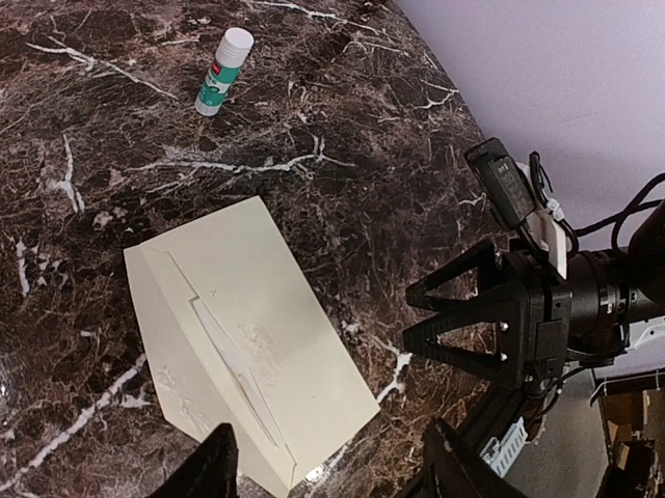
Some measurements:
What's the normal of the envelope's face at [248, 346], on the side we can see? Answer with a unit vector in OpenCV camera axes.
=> (0.53, -0.29, -0.79)
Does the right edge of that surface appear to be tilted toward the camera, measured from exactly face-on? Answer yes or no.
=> No
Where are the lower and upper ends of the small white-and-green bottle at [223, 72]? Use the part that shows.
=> [203, 115] and [244, 30]
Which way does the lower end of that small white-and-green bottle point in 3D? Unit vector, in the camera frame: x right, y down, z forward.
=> (-0.54, 0.32, 0.78)
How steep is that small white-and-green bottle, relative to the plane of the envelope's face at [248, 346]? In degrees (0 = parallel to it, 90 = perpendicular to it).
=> 88°
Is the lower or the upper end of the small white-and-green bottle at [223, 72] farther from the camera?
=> The lower end
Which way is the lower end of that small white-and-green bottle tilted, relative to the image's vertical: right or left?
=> Left
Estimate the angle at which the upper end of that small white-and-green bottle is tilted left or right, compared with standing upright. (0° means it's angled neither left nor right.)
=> 0°
